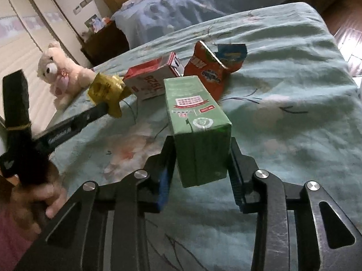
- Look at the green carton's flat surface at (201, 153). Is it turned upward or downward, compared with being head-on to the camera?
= Downward.
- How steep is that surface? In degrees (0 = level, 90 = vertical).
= 73°.
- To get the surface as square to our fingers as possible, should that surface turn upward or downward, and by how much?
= Turn it upward by 7°.
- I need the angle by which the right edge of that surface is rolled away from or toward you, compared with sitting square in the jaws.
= Away from me by 8°.
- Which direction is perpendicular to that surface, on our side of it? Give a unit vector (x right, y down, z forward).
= (0.06, 0.56, -0.83)
